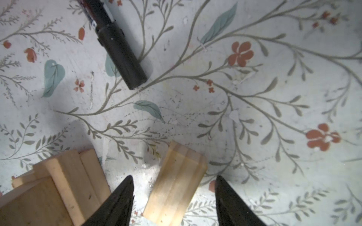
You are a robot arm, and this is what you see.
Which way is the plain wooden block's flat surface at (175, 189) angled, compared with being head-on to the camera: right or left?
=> Left.
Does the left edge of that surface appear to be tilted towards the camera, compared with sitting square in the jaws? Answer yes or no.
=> No.
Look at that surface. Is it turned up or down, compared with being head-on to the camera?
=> Down.
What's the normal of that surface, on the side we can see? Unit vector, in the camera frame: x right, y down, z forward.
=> x=-0.11, y=0.20, z=-0.97
